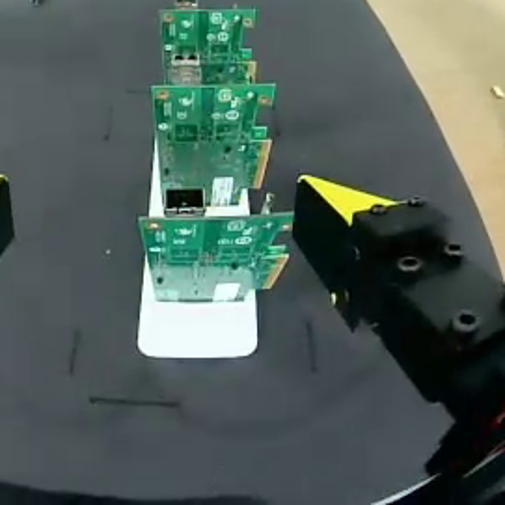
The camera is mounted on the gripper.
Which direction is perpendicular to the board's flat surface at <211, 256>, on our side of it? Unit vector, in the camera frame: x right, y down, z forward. x=0.10, y=0.91, z=-0.40
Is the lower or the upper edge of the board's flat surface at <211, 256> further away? The lower edge.
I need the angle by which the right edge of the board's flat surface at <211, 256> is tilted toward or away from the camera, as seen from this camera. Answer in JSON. {"direction": "away", "degrees": 5}
